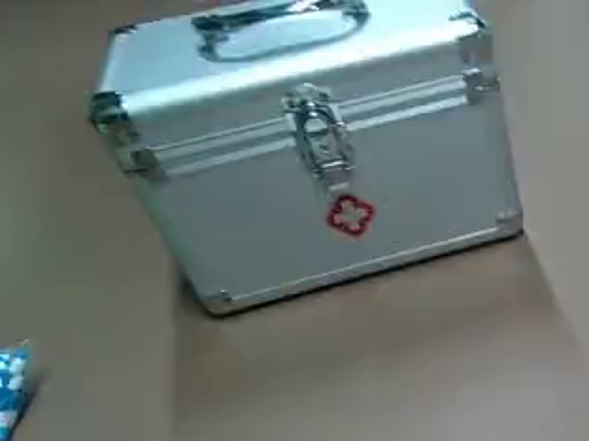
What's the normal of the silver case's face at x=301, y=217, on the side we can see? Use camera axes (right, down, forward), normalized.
(0.03, 0.45, -0.89)
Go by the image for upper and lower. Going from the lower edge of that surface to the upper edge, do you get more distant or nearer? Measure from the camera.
nearer
